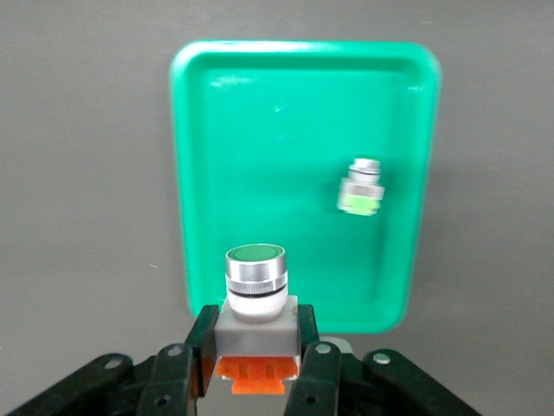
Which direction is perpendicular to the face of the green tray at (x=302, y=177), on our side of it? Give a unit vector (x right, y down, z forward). (-0.03, 0.31, -0.95)
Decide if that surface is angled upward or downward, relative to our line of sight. down
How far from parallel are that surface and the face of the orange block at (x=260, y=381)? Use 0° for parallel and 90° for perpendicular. 16 deg
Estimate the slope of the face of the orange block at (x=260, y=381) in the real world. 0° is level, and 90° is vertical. 16 deg
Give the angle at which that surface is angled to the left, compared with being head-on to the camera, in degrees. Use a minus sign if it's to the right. 7
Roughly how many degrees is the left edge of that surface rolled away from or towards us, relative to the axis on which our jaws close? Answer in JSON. {"direction": "away", "degrees": 3}
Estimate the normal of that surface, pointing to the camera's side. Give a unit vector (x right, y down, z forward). (-0.07, 0.04, -1.00)
